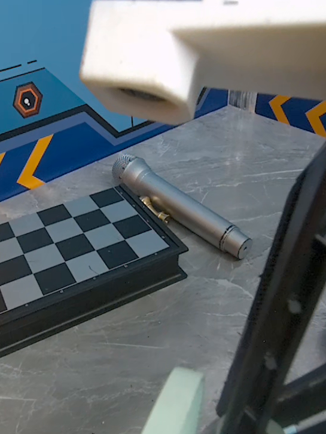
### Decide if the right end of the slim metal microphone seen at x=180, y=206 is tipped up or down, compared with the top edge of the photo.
down

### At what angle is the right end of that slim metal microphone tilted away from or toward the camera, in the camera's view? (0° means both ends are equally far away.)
35° toward the camera

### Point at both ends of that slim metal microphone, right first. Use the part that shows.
x=247, y=252 and x=115, y=160

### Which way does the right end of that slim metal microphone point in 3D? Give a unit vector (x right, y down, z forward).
(0.68, 0.47, -0.57)

